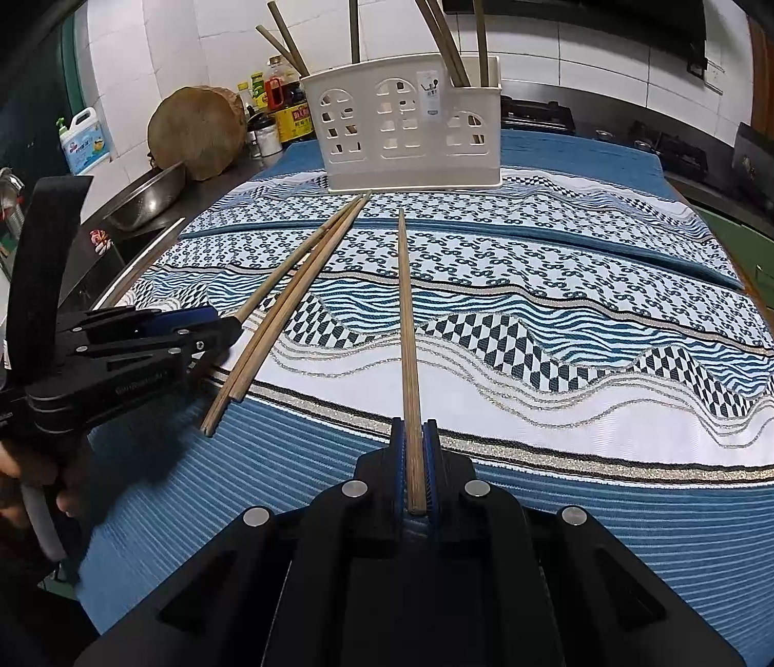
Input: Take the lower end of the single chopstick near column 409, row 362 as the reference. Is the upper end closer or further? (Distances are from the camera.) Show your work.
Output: Ends: upper column 400, row 209; lower column 418, row 514
Axis, lower to upper (right, down, forward): (0.00, -0.71, 0.70)
Result: Further.
